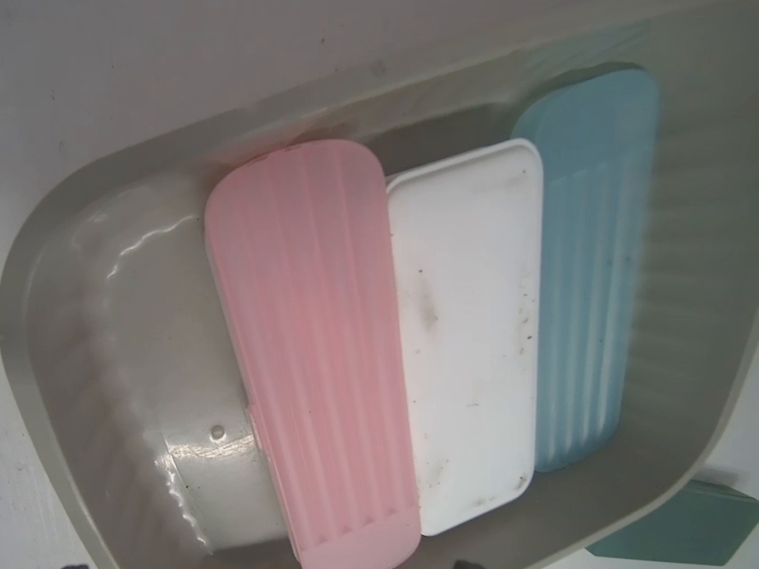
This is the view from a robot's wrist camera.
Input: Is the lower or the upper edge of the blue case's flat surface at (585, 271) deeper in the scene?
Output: The lower edge
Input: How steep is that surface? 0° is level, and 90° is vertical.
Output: 1°
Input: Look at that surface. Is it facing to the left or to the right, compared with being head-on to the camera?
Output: To the right
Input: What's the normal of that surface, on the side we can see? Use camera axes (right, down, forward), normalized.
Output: (0.53, 0.20, -0.83)
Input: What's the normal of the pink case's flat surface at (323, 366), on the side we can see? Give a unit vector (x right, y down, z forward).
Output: (0.54, 0.18, -0.82)
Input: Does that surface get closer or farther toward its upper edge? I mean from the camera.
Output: Closer
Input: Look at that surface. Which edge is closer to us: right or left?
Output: The left edge
